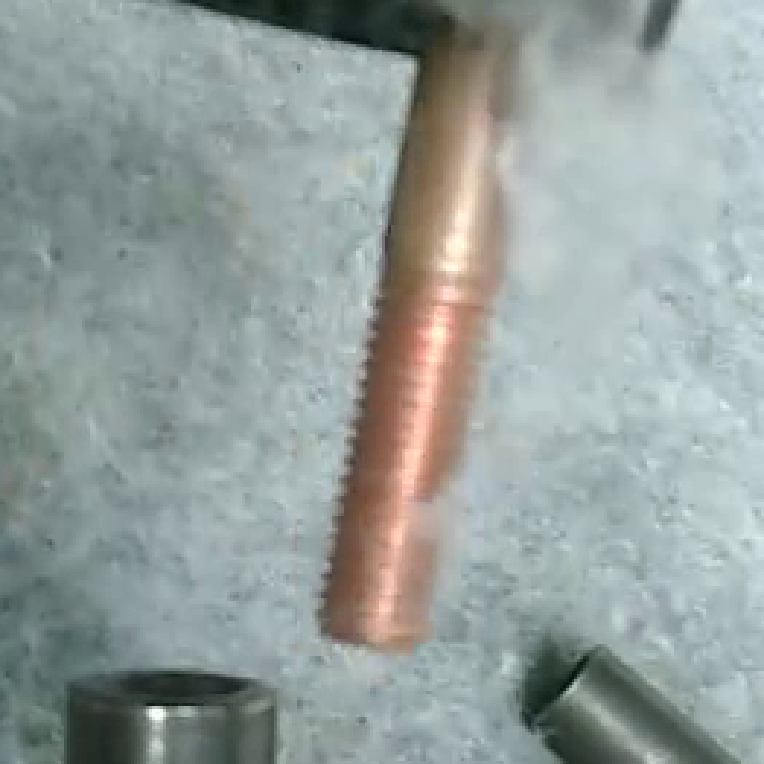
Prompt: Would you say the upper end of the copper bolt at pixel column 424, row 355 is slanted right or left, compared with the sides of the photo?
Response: Right.

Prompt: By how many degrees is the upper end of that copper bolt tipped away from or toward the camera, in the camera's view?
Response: 6° away from the camera.

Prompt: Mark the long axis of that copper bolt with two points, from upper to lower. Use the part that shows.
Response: column 480, row 31 and column 374, row 647

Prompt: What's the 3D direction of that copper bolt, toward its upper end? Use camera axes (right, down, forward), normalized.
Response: [0.16, -0.98, 0.08]

